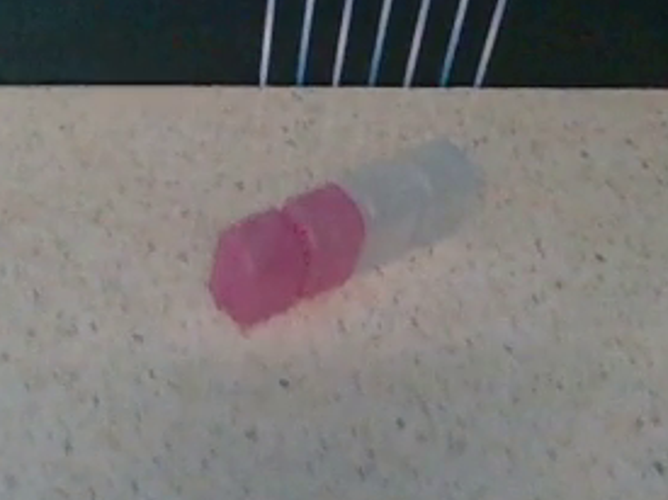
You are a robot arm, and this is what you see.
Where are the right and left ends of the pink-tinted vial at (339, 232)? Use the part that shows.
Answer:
(473, 172) and (210, 291)
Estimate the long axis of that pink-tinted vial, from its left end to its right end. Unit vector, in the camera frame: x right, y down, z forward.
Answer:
(0.78, -0.36, 0.51)
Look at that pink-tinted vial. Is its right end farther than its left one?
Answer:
yep
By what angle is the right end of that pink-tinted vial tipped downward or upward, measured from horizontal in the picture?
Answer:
upward by 24°
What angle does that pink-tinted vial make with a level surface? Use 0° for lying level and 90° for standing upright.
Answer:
1°
